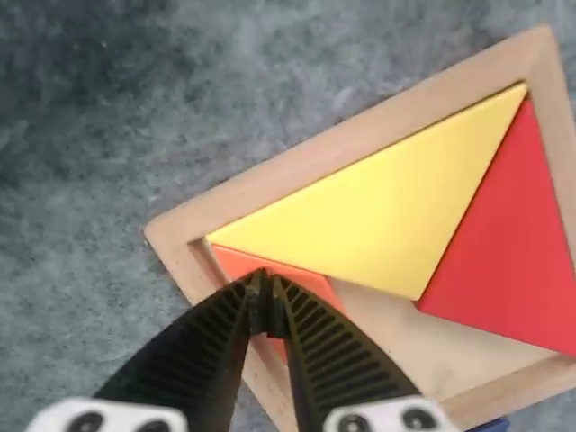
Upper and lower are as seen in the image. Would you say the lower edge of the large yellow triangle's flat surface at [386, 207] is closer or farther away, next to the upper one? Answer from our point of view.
farther away

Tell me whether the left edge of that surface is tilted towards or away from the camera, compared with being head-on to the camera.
towards

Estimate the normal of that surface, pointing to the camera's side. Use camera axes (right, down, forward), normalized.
x=0.07, y=0.39, z=-0.92

